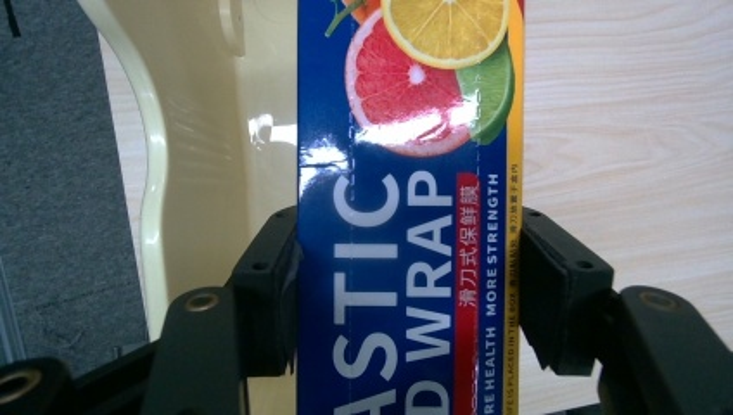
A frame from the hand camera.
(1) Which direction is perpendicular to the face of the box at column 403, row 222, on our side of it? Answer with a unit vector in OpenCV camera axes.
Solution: x=0.00, y=0.00, z=-1.00
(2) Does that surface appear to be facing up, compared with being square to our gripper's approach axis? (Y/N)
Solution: Y
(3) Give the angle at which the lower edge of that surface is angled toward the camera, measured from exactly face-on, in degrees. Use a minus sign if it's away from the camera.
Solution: -2
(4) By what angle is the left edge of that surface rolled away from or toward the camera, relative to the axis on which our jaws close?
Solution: 0 degrees.
